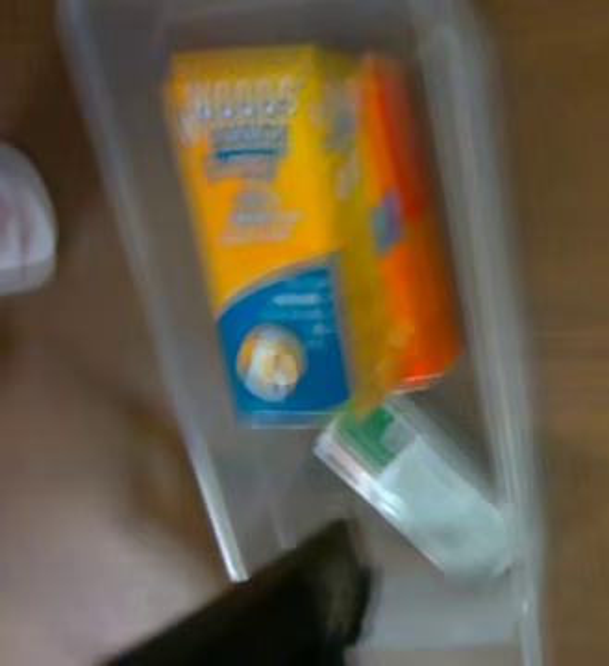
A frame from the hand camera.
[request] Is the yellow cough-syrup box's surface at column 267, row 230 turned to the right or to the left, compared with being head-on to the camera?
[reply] to the left
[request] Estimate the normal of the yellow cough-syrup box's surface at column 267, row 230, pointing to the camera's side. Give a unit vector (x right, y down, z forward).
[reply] [-0.44, 0.26, -0.86]
